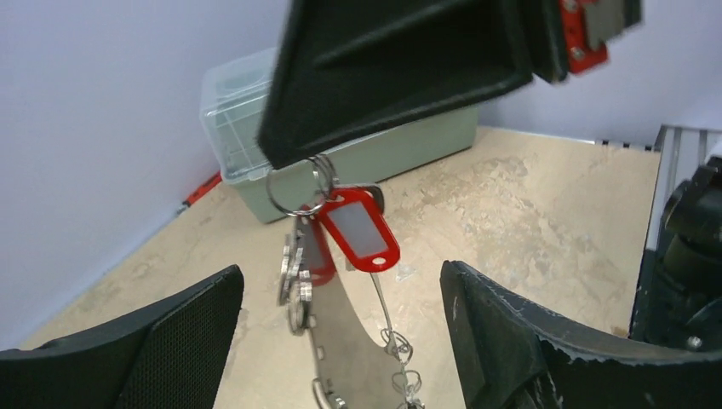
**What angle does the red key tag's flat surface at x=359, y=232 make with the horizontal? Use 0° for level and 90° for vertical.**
74°

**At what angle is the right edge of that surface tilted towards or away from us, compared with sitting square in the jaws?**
away from us by 5°

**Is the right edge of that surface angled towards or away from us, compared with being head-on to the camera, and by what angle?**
away from us by 5°

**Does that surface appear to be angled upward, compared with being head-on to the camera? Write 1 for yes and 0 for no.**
0

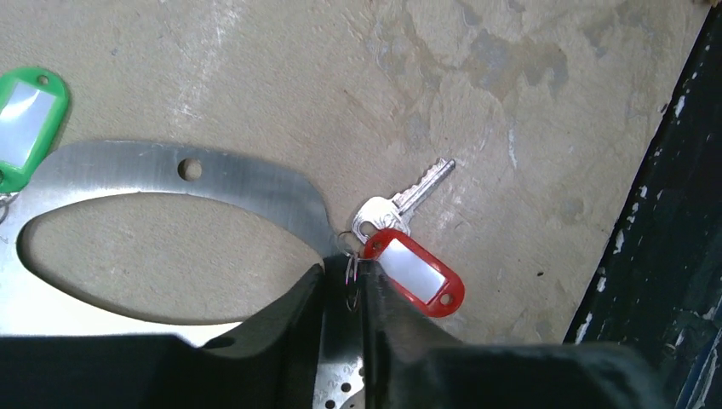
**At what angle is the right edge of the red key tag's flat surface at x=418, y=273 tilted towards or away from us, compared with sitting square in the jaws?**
away from us by 7°

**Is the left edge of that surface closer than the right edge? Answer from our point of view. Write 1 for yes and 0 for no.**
1

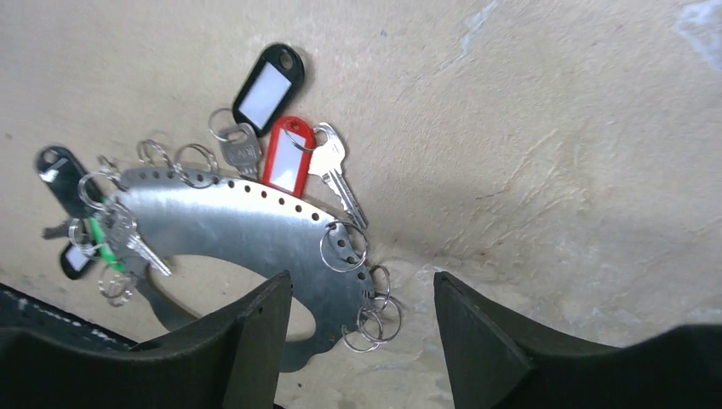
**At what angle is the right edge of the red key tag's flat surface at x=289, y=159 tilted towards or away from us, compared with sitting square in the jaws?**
towards us by 16°

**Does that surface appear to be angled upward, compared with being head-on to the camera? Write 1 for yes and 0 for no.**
0

